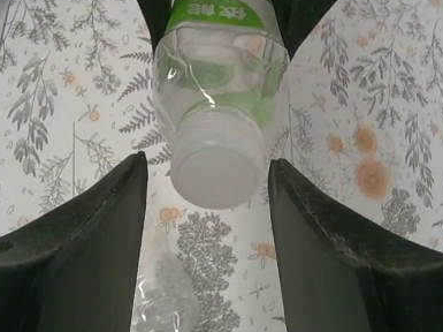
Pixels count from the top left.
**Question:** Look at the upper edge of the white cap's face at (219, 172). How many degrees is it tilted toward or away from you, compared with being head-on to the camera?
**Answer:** toward by 34 degrees

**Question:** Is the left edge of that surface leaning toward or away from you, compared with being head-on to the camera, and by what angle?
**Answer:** toward by 7 degrees

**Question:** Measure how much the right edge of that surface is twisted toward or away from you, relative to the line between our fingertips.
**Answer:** away by 6 degrees

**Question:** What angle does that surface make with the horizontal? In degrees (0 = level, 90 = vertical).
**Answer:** 45 degrees

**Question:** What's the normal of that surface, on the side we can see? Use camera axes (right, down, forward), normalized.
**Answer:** x=0.11, y=0.54, z=-0.83

